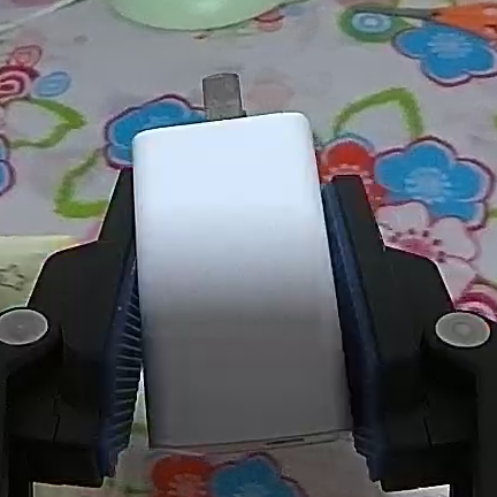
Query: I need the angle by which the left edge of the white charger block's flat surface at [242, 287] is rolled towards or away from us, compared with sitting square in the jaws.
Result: 8 deg away from us
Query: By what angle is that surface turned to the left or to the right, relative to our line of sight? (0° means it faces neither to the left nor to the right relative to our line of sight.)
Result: 8 deg to the left
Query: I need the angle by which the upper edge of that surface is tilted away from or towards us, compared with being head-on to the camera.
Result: 8 deg away from us
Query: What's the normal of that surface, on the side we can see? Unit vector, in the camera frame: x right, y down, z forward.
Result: [-0.12, -0.19, -0.97]
